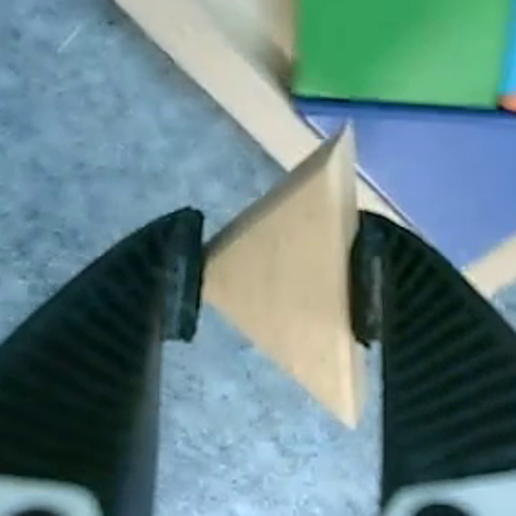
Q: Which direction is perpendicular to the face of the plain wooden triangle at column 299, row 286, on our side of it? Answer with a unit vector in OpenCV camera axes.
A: [-0.42, 0.40, -0.81]
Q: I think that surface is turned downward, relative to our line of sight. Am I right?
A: Yep
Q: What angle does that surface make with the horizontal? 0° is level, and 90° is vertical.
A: 22°
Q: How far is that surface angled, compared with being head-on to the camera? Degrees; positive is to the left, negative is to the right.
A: 25
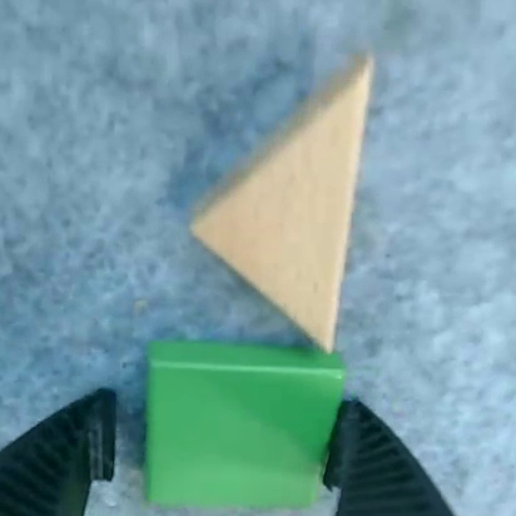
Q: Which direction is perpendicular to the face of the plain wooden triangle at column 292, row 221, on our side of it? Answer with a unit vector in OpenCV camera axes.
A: [0.03, 0.52, -0.85]
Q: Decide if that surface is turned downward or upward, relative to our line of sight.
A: Down
